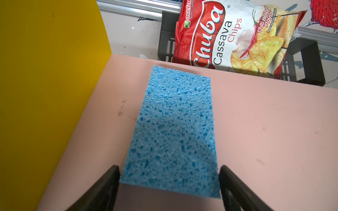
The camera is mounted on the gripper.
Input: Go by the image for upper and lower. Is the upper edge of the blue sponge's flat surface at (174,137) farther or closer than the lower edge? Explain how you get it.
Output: Normal (right, down, forward): x=0.15, y=-0.55, z=-0.82
Result: farther
